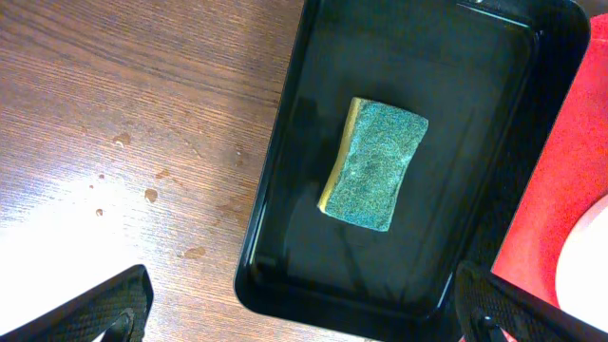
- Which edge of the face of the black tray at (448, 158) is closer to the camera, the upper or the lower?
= the upper edge
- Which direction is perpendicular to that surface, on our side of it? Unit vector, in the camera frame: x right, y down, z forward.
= (0.00, 0.19, -0.98)
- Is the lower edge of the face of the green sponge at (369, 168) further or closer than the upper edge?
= further
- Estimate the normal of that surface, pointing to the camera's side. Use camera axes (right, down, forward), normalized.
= (-0.02, 0.18, -0.98)
